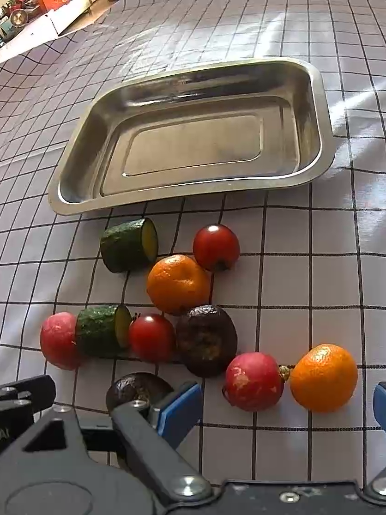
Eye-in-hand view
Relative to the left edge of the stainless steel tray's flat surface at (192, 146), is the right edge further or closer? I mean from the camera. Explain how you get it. Normal (right, down, forward): (-0.28, -0.43, -0.86)
Result: closer
